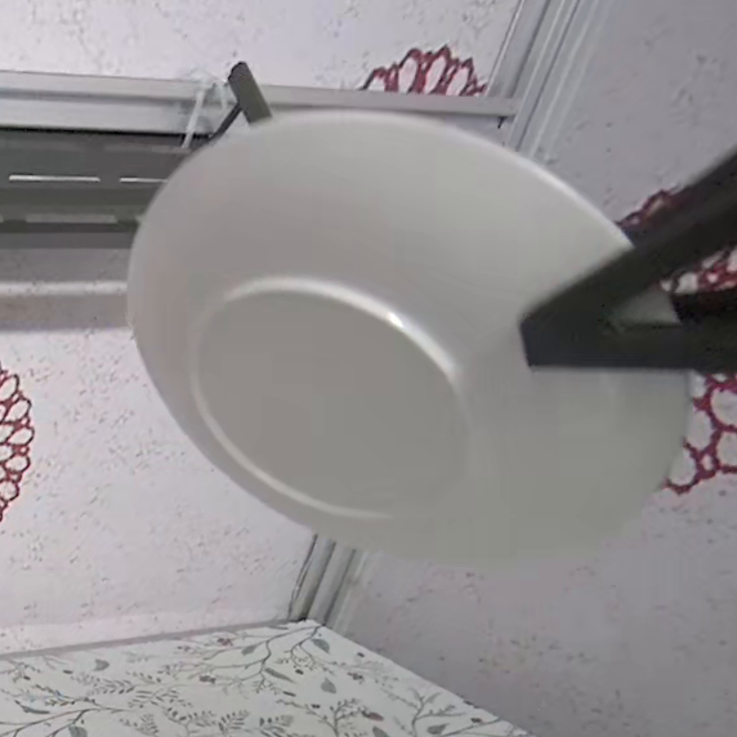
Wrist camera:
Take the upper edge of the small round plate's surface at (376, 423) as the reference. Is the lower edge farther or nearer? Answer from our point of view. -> farther
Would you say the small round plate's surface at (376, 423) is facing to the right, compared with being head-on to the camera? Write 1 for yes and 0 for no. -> 0
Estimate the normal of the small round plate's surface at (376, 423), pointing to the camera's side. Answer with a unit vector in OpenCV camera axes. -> (-0.35, 0.55, -0.76)
